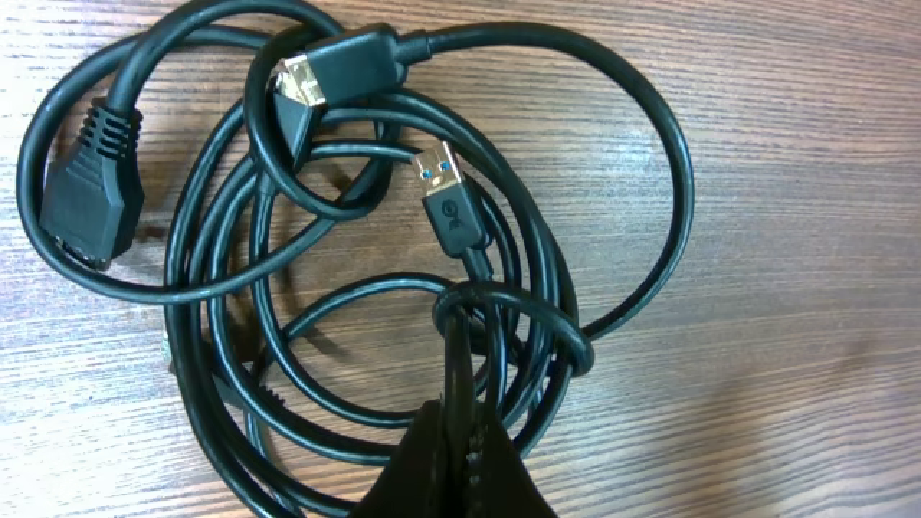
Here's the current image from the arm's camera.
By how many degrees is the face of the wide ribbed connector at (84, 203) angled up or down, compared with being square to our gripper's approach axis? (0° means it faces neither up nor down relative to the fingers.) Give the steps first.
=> Normal (right, down, forward): (-0.08, 0.28, -0.96)
Fingers: (0.01, -0.44, 0.90)
Result: 10° up.
